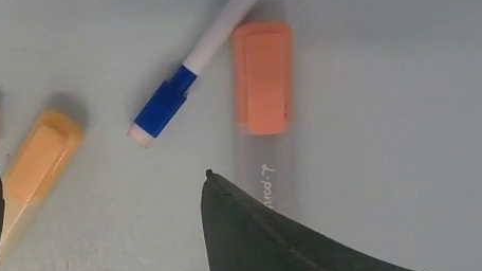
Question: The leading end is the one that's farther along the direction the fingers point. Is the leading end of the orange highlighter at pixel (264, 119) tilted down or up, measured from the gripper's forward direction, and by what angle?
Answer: 55 degrees up

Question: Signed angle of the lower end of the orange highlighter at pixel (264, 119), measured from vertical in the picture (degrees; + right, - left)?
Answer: 3

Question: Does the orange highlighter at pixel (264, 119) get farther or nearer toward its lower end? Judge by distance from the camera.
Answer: Farther

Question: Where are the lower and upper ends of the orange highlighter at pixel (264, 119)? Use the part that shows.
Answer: (268, 216) and (259, 21)

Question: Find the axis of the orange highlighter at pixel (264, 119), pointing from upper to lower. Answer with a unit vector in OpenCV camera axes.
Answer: [0.06, 0.95, 0.32]

